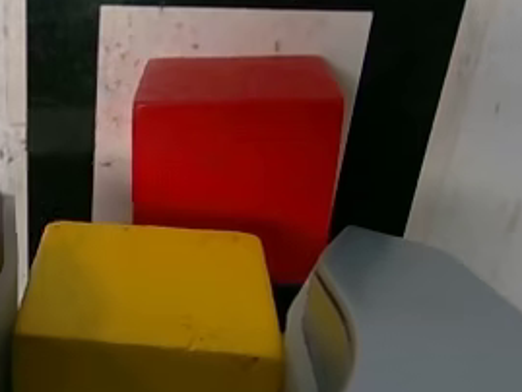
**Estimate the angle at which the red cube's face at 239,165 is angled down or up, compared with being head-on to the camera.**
17 deg down

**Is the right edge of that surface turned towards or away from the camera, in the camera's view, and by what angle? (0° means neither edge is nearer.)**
4 deg away from the camera

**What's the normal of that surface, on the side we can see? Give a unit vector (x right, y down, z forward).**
x=0.09, y=0.33, z=-0.94

